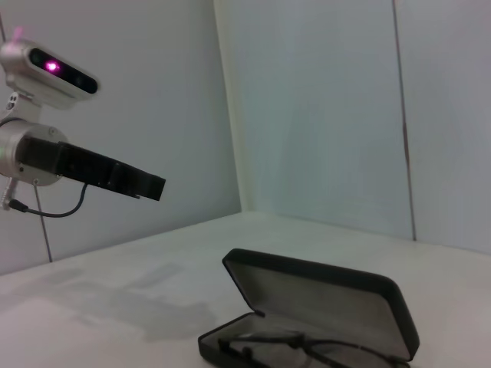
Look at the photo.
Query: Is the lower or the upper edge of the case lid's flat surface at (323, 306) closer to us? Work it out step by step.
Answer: Normal (right, down, forward): [-0.59, 0.61, -0.54]
Result: upper
